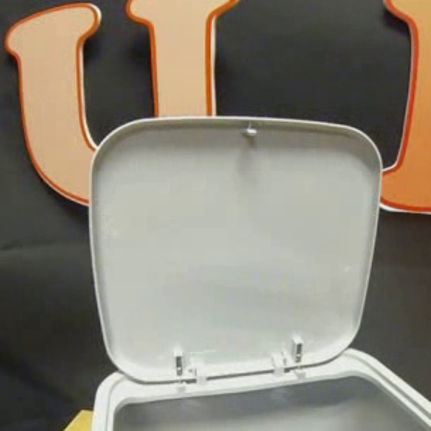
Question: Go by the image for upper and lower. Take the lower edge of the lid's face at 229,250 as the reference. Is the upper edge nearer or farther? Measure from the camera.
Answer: Nearer

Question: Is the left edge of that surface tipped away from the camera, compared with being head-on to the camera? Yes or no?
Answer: No

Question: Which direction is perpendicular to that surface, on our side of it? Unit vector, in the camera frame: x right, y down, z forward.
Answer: (0.19, 0.22, -0.96)

